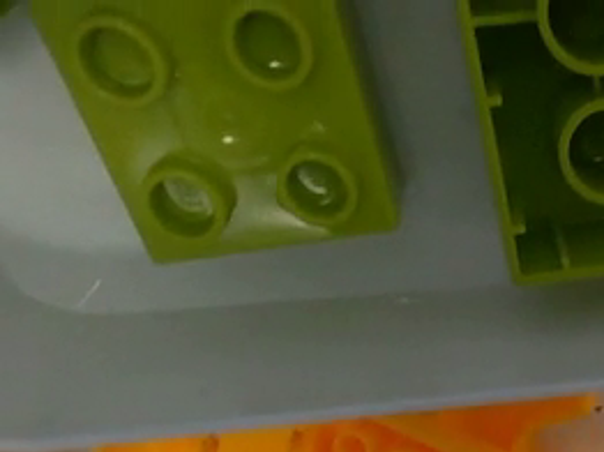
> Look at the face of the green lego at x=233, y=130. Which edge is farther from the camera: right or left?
The left edge
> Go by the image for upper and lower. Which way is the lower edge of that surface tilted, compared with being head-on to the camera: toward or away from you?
Away from me
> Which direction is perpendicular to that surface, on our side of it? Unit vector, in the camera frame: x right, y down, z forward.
x=-0.12, y=0.30, z=-0.95
